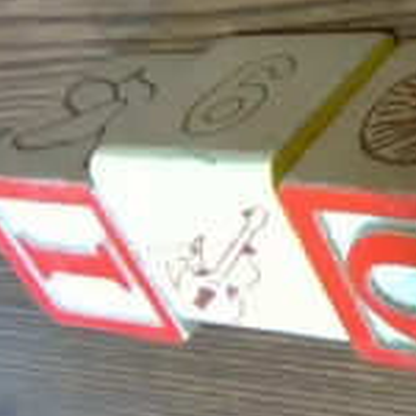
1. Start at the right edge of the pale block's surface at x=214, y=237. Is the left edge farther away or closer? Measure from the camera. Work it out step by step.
Normal (right, down, forward): (-0.61, 0.61, -0.51)
Result: Farther away.
